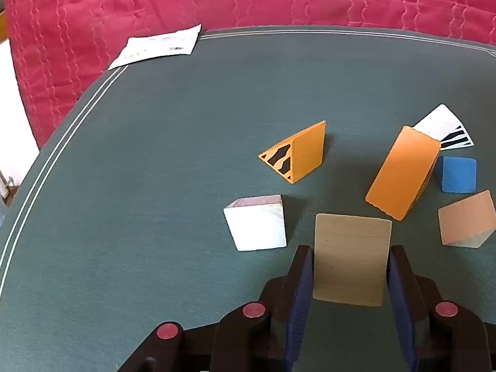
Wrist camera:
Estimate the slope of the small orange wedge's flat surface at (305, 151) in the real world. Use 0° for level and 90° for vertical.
88°.
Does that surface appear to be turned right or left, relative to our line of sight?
Right.
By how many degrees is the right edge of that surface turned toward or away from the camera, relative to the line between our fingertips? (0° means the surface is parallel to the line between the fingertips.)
Away by 48°.
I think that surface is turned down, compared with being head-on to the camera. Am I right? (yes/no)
Yes.
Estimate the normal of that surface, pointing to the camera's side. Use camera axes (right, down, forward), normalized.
[0.57, 0.56, -0.60]
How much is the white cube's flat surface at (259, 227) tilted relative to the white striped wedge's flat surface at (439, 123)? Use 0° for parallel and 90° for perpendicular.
81°.
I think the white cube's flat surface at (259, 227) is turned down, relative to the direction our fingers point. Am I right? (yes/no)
Yes.
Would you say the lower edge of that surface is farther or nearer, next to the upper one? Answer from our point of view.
Farther.
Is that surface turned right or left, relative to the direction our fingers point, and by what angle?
Right by 15°.
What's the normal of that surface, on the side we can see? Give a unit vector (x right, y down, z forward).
[-0.01, 0.69, -0.72]
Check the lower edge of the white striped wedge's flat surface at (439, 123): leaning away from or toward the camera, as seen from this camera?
Toward.
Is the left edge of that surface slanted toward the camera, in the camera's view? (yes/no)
No.
